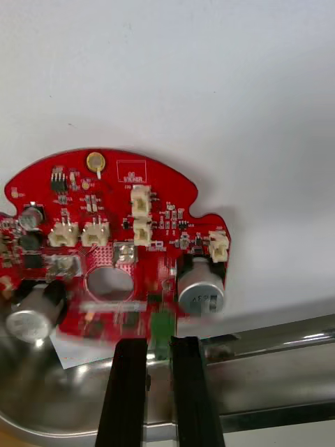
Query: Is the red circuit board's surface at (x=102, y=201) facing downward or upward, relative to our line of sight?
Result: down
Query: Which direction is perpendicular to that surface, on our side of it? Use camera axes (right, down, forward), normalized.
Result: x=0.03, y=0.51, z=-0.86
